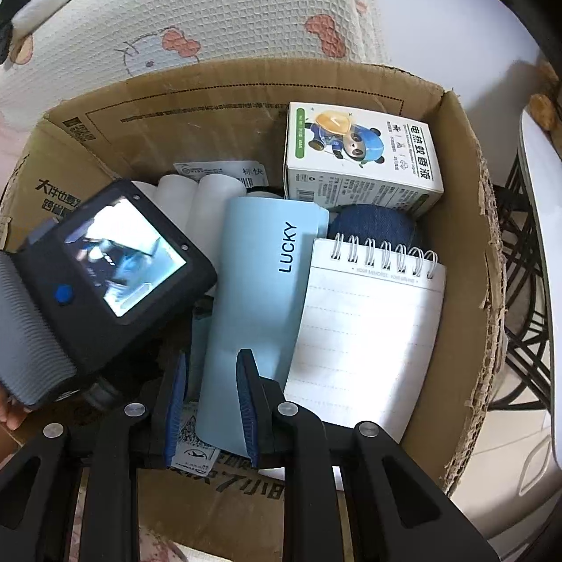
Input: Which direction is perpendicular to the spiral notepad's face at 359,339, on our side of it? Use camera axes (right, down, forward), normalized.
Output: x=-0.10, y=0.00, z=-1.00
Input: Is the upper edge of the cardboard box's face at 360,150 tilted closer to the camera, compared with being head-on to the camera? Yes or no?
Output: No.
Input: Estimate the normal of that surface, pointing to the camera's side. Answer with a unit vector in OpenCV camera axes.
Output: x=-0.05, y=-0.15, z=-0.99
